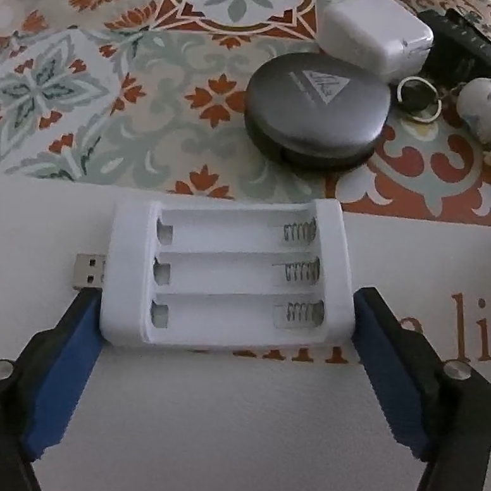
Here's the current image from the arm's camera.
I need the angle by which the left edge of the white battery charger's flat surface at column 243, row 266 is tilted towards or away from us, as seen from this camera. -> 1 degree away from us
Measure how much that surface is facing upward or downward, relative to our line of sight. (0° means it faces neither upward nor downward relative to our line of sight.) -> 19 degrees upward
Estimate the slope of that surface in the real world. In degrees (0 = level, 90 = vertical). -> 3 degrees
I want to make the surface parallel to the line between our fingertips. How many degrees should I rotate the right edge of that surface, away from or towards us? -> turn it 4 degrees away from us
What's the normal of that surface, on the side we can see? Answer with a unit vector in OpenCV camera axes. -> x=-0.01, y=-0.38, z=-0.93
